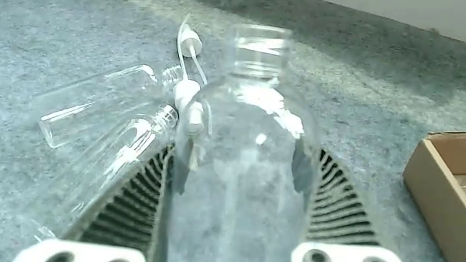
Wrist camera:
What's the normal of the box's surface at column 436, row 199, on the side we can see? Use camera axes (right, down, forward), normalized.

x=-1.00, y=0.02, z=-0.08

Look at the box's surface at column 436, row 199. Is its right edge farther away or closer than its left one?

closer

